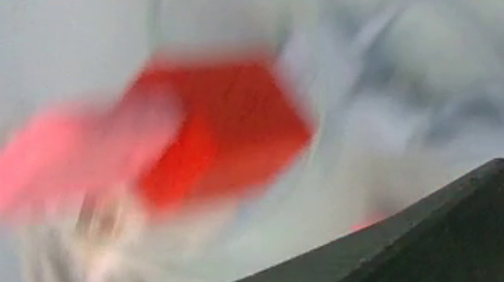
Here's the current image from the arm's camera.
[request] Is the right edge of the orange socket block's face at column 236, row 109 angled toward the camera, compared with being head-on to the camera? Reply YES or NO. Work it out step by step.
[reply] Normal (right, down, forward): (0.46, -0.53, -0.71)
Result: NO
